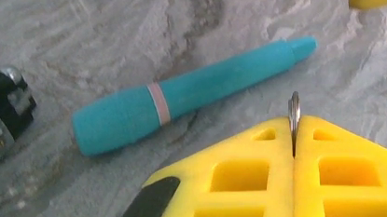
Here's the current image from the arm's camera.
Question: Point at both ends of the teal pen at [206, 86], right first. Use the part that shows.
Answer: [316, 43] and [75, 137]

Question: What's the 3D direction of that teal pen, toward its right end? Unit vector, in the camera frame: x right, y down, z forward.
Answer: x=0.91, y=-0.35, z=0.21

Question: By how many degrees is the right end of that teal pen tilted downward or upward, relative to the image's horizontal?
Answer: 21° upward

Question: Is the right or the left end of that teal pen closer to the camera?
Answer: the left end

